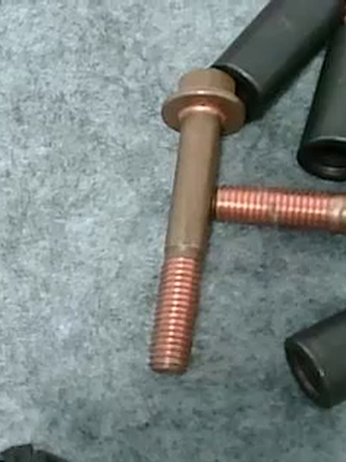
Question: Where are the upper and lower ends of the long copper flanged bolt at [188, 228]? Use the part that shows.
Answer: [208, 69] and [169, 373]

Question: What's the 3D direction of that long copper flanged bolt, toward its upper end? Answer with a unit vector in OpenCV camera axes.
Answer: x=0.11, y=-0.93, z=0.35

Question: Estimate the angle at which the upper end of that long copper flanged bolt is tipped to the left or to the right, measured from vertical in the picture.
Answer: 7° right

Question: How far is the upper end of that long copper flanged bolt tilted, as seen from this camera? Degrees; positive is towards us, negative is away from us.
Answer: -22

